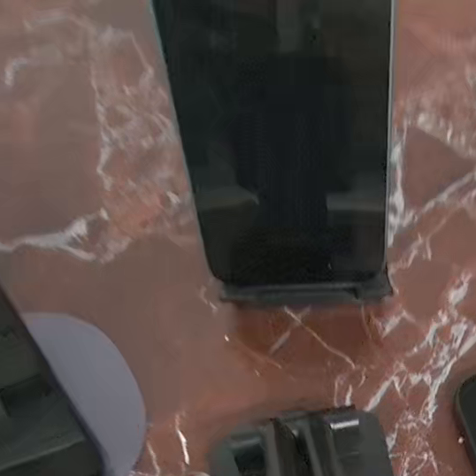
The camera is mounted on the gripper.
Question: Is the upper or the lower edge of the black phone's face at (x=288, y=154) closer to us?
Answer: the upper edge

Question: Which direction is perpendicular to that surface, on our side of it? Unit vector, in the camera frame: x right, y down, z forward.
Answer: [-0.02, 0.50, -0.86]

